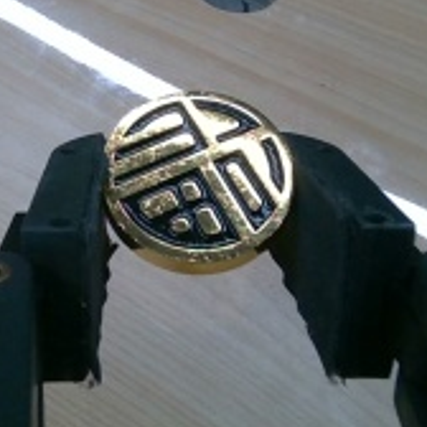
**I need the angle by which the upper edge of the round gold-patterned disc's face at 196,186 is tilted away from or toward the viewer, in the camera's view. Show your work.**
Normal (right, down, forward): (0.00, -0.38, -0.92)
Result: Away by 25°.

